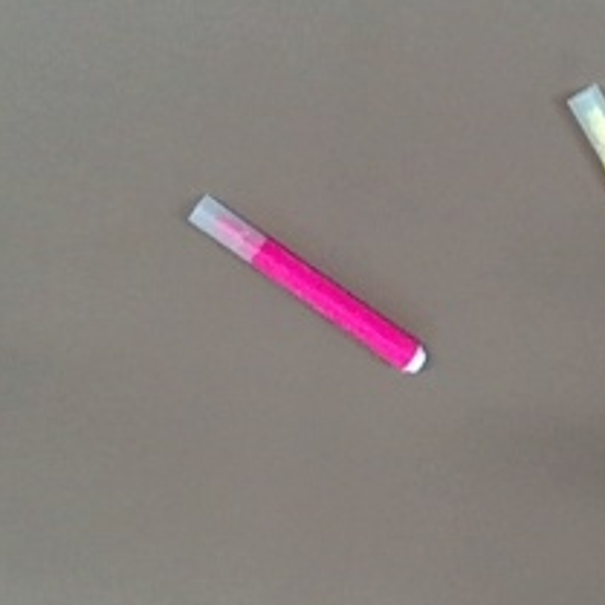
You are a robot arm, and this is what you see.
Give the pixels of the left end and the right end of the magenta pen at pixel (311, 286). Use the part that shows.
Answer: (195, 205) and (423, 365)
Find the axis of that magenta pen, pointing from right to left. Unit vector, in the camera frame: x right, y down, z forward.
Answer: (-0.82, -0.57, 0.01)
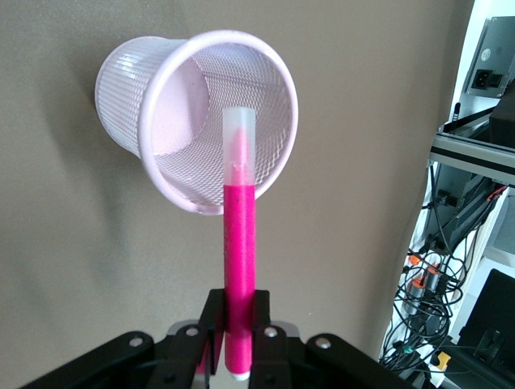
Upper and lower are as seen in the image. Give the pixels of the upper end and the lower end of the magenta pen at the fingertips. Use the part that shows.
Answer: (238, 107) and (239, 380)
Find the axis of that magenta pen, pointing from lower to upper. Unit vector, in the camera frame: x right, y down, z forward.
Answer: (0.00, -1.00, -0.09)
